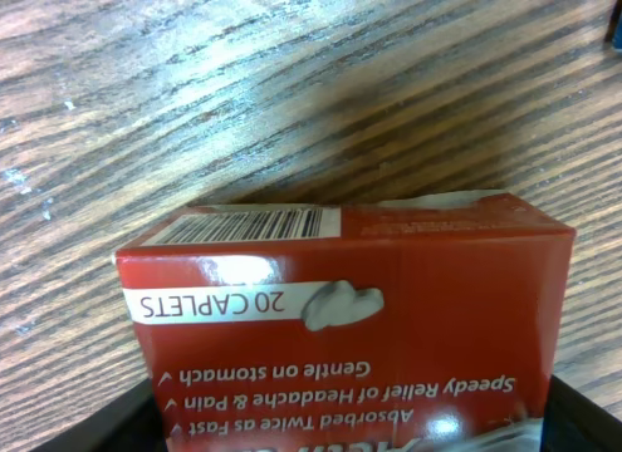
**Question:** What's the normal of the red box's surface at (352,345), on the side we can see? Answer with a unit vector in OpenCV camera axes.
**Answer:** [-0.06, 0.28, -0.96]

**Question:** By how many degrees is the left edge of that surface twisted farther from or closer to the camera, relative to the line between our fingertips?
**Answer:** 2 deg closer

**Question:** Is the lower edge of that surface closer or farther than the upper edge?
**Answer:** Farther

